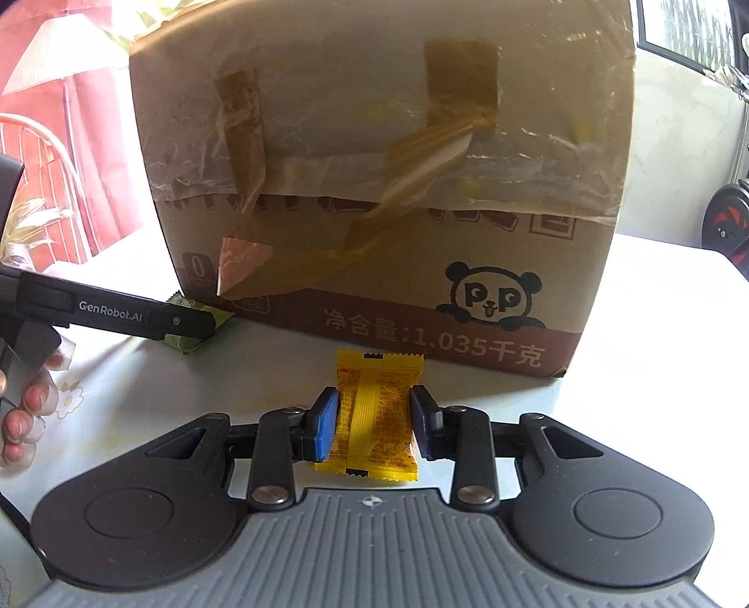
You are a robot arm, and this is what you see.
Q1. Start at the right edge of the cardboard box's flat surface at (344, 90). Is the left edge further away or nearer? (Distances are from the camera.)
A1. Further away

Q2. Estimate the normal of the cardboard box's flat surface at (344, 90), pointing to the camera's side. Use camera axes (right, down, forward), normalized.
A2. (-0.35, 0.56, -0.75)

